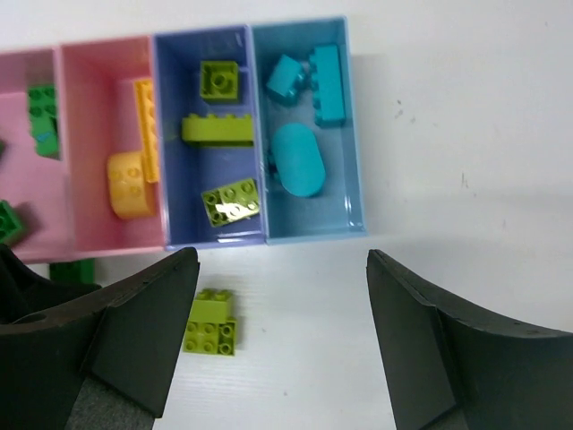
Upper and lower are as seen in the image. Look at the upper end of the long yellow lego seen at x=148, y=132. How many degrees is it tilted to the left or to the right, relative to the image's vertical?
Left by 6 degrees.
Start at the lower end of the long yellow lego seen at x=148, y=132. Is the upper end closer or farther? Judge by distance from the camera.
Farther.
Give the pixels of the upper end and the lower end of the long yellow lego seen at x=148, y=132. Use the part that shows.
x=142, y=79 and x=153, y=182
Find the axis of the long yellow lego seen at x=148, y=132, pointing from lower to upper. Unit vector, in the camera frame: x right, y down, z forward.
(-0.14, -0.99, 0.09)
